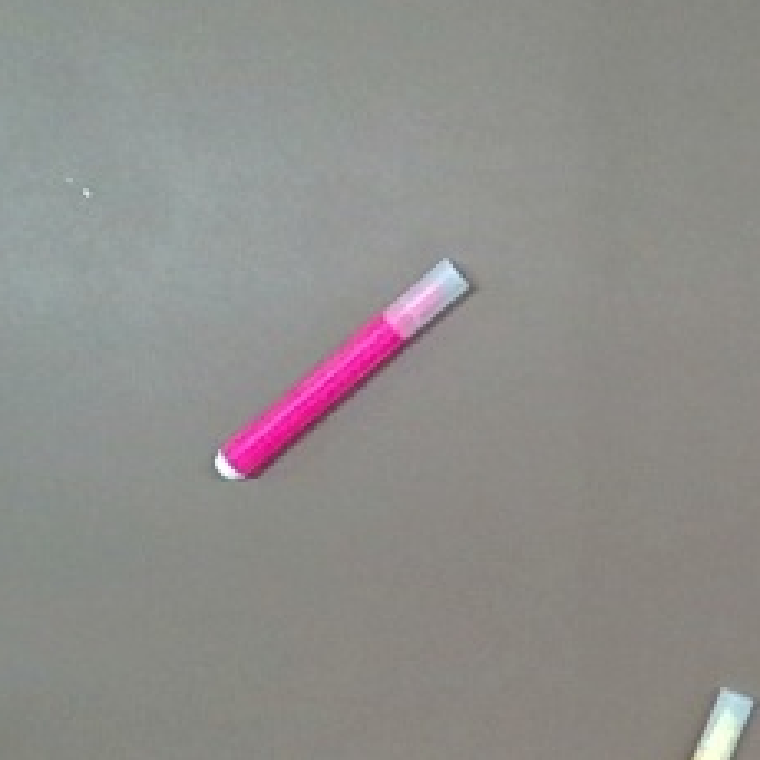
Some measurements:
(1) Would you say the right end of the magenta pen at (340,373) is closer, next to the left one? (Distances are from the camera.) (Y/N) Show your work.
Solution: Ends: right (459,273); left (220,475)
Axis, left to right (right, down, forward): x=0.75, y=-0.64, z=-0.13
Result: Y
